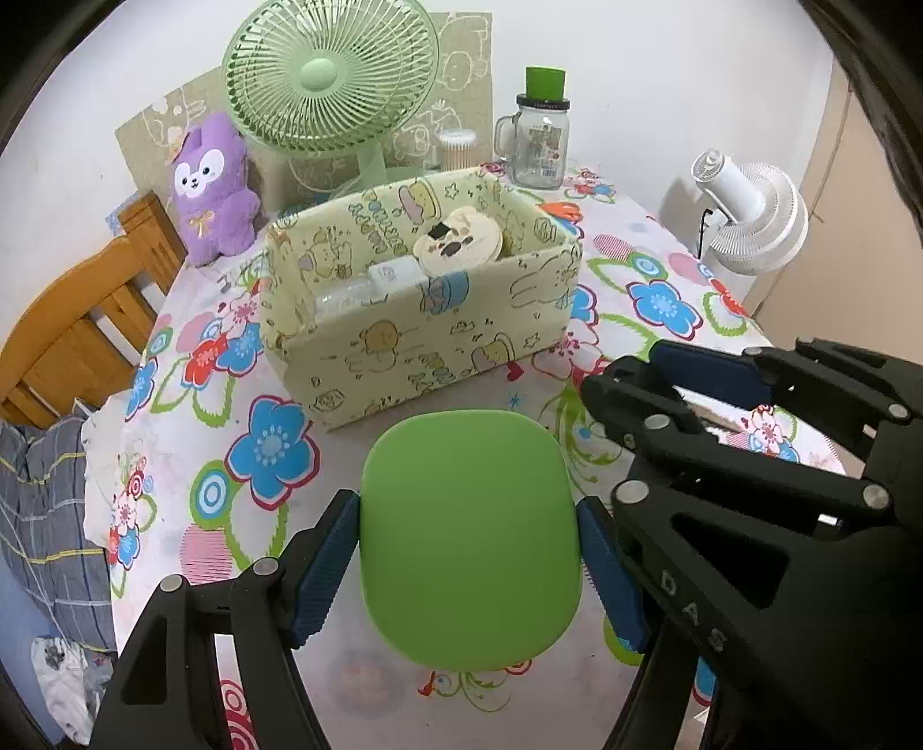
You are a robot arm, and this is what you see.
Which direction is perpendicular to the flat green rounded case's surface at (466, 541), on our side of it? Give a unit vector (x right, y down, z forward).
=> [-0.03, -0.54, -0.84]
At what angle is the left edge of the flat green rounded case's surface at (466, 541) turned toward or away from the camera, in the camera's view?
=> Away from the camera by 1 deg
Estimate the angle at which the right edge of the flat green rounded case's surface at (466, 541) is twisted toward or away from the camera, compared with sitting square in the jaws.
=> Toward the camera by 2 deg
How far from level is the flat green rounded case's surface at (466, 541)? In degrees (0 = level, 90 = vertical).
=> 4 deg
